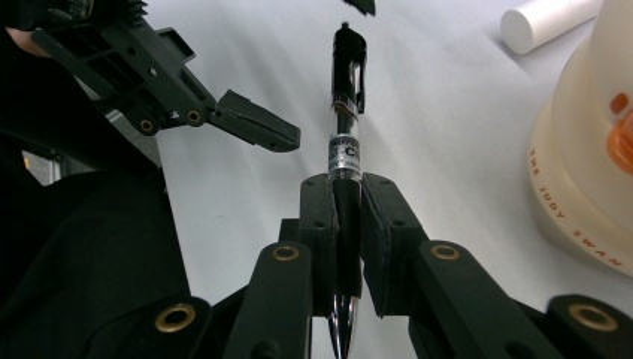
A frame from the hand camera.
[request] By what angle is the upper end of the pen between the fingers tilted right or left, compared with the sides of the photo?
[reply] 0 degrees
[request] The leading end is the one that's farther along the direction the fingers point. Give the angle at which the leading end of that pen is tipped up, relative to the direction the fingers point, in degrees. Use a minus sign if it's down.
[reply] 44
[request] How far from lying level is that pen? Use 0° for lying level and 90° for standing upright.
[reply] 6 degrees
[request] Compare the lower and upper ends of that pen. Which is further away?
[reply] upper
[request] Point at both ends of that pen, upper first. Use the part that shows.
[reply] (347,23) and (345,358)
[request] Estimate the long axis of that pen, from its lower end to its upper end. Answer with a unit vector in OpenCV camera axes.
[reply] (0.05, -0.89, 0.46)
